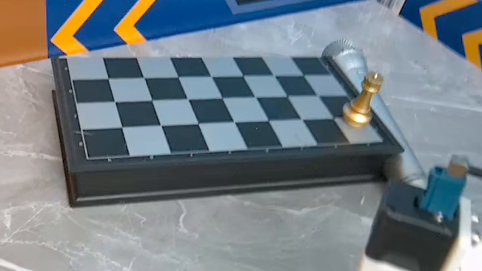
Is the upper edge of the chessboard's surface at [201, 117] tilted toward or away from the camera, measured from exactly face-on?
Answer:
Away.
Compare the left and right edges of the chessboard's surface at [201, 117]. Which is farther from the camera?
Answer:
Right.
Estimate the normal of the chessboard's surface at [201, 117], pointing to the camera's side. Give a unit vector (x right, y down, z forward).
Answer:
(0.24, -0.78, -0.58)
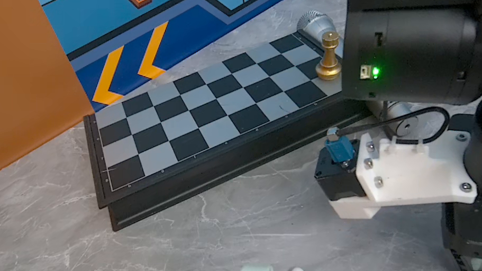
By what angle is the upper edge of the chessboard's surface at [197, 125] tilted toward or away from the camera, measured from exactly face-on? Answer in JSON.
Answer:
{"direction": "away", "degrees": 51}
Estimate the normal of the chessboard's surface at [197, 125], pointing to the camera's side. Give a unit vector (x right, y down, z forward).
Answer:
(-0.14, -0.74, -0.66)
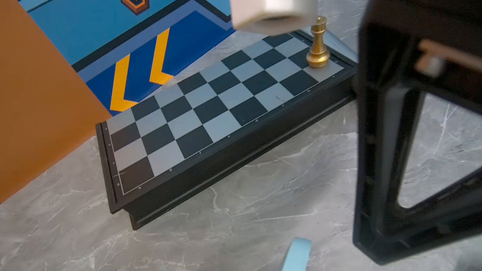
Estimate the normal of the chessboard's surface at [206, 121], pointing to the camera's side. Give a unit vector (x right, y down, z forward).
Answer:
(-0.25, -0.71, -0.66)
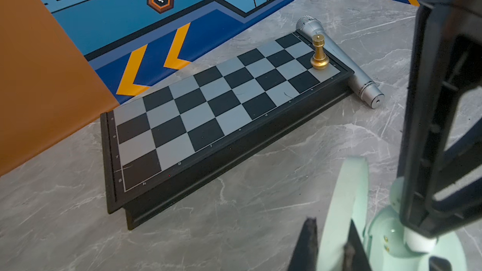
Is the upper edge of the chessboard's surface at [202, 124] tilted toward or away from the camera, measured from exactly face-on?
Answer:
Away.
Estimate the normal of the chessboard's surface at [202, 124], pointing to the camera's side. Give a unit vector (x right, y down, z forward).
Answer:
(-0.28, -0.63, -0.72)
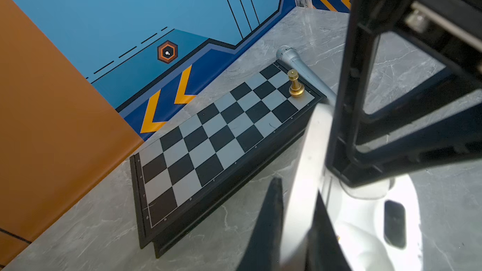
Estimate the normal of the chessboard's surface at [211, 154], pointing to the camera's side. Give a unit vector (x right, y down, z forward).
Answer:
(-0.36, -0.57, -0.74)
